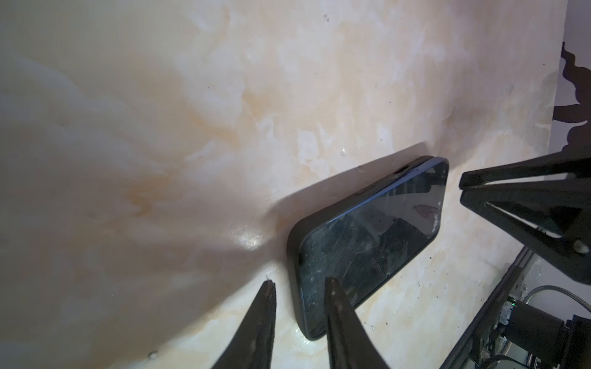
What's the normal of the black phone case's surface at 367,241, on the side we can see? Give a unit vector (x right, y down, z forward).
(0.51, 0.24, -0.83)
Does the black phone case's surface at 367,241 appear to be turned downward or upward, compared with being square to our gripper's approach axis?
Up
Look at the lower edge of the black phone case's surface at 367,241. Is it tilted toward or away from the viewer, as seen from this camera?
Away
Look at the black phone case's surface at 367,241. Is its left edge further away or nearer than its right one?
Nearer
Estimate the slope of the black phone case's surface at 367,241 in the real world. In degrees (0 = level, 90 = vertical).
4 degrees
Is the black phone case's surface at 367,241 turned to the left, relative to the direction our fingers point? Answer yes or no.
No
